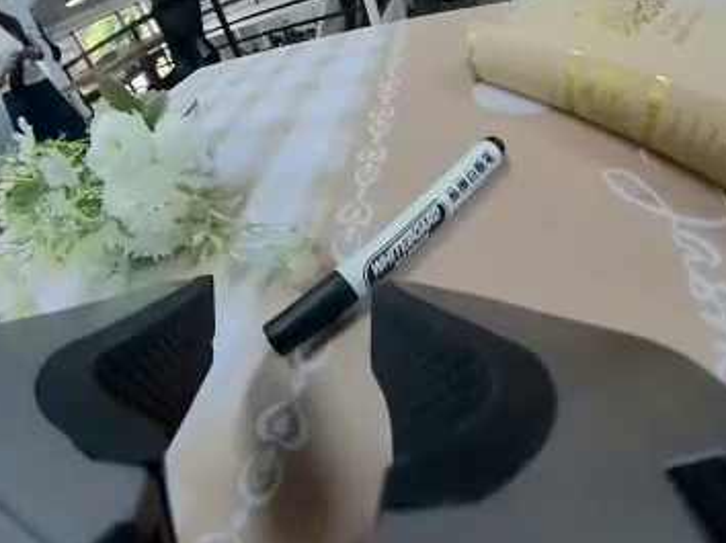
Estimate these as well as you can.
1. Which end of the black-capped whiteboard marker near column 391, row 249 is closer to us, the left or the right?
Left.
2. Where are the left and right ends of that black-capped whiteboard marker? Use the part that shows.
column 270, row 345 and column 501, row 140
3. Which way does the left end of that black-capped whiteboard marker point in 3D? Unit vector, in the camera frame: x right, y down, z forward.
(-0.75, 0.63, -0.20)
